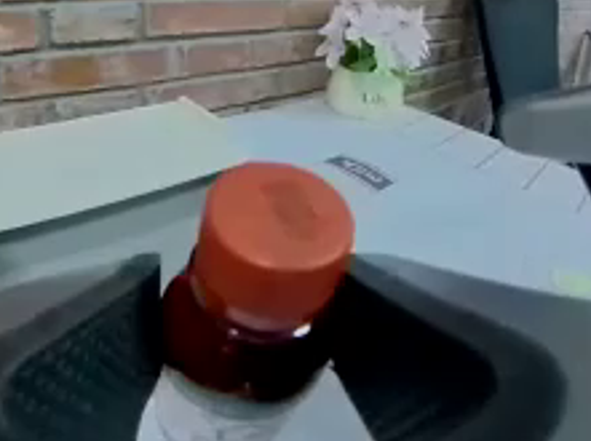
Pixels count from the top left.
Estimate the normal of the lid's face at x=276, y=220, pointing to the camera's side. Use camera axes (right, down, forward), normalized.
[0.22, -0.58, -0.78]

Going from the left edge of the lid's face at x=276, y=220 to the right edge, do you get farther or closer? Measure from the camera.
Farther.

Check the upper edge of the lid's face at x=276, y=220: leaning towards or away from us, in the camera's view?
Away from us.

